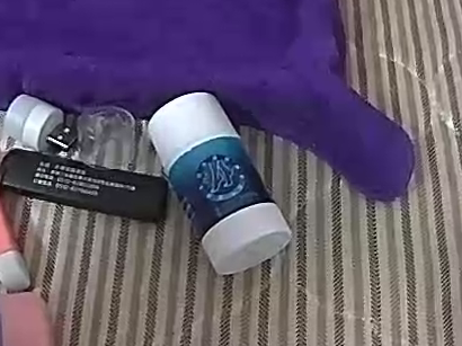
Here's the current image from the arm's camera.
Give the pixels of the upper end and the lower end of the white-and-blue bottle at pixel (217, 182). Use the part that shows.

(175, 98) and (261, 265)

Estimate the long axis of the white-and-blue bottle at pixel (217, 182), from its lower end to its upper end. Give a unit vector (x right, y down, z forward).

(-0.43, -0.81, 0.40)

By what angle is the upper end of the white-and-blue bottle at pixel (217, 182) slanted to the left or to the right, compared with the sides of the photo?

left by 27 deg

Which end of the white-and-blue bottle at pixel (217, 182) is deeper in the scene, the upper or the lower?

upper

